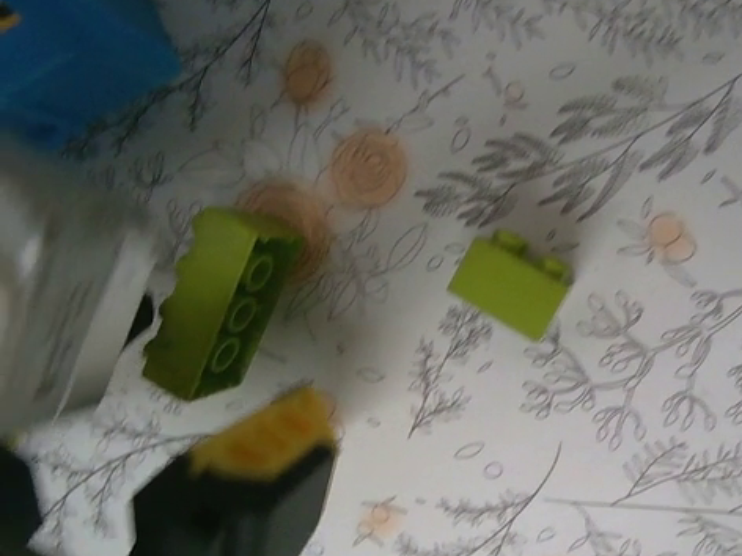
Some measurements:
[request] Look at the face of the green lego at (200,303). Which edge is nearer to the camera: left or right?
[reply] Right.
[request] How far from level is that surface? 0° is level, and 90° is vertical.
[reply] 0 degrees.
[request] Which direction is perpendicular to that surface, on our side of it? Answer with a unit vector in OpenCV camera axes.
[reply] (-0.36, 0.02, -0.93)
